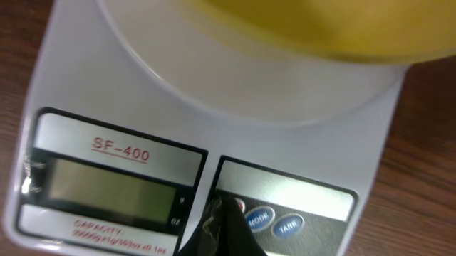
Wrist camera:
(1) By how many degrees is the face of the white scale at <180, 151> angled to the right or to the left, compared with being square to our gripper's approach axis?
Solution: To the right by 6 degrees.
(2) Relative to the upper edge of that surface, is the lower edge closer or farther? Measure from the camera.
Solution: Farther.
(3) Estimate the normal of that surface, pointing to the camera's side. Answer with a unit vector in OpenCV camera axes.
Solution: (0.09, 0.14, -0.99)
